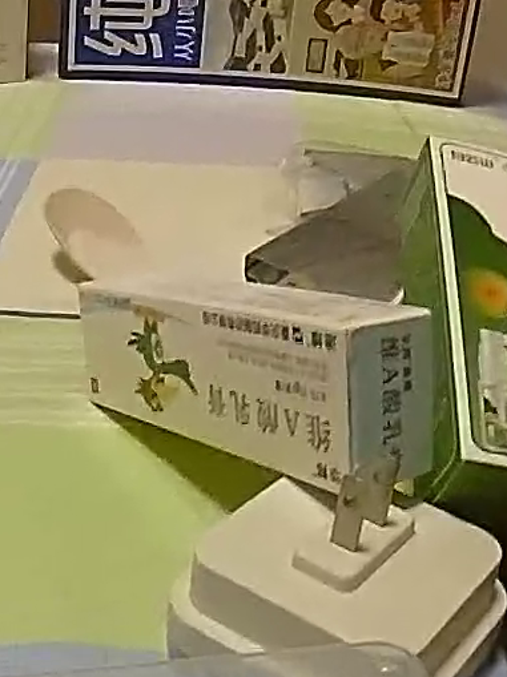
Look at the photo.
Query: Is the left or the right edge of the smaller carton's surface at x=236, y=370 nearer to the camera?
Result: the right edge
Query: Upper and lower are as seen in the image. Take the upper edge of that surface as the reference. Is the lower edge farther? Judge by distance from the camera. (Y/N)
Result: Y
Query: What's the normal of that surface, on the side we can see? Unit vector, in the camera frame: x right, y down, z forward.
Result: [-0.80, 0.15, -0.58]
